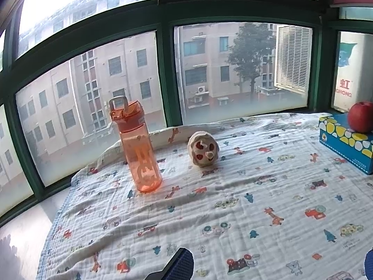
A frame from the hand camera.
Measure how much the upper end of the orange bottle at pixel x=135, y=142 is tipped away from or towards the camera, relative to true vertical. 0 degrees.
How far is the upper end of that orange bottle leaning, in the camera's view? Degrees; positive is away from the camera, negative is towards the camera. -18
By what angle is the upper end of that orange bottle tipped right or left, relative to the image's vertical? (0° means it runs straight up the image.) Left by 18 degrees.
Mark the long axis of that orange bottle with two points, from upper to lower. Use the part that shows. x=122, y=94 and x=153, y=190
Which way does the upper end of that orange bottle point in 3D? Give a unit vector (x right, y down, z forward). [-0.23, -0.90, -0.36]
